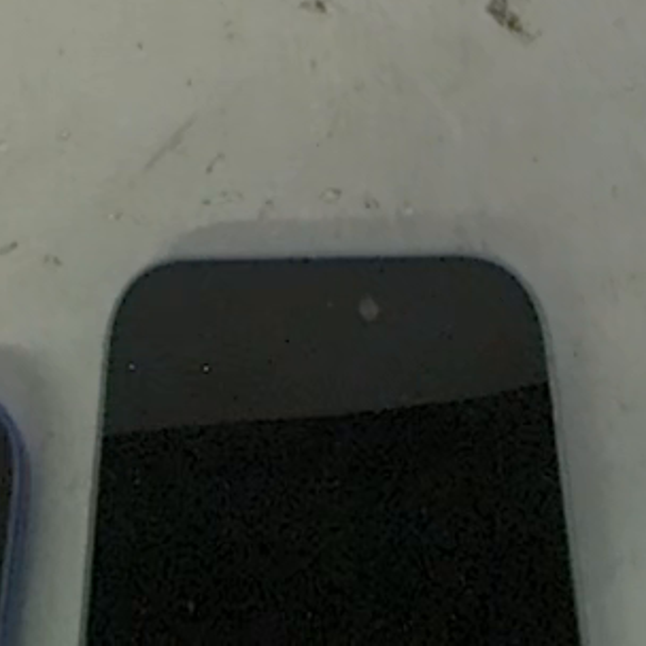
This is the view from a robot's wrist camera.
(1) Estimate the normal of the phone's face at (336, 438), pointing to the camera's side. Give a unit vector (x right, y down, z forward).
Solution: (-0.10, -0.35, -0.93)
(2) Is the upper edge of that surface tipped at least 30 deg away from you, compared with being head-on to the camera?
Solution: no
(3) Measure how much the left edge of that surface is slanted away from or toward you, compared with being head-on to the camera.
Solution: 6 deg away from me
